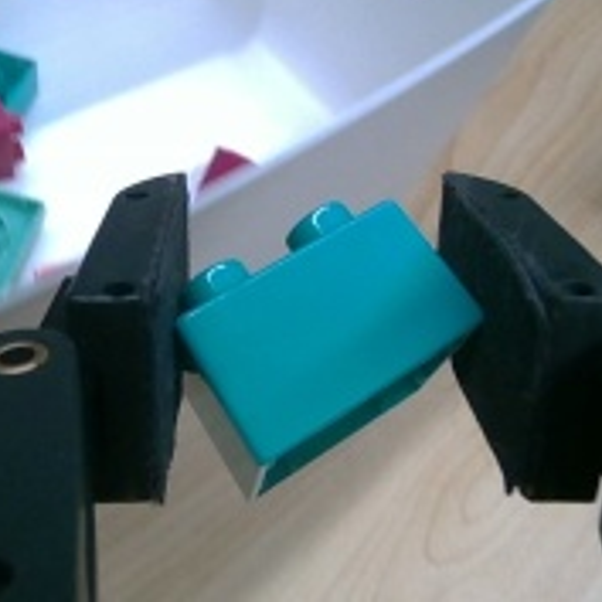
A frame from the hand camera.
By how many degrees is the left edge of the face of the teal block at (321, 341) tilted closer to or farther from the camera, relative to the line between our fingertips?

Closer by 3°.

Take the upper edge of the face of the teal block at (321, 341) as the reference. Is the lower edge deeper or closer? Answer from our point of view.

Closer.

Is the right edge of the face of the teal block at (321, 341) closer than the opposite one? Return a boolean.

False

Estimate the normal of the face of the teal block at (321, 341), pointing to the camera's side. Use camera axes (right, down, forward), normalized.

x=0.13, y=-0.33, z=-0.94

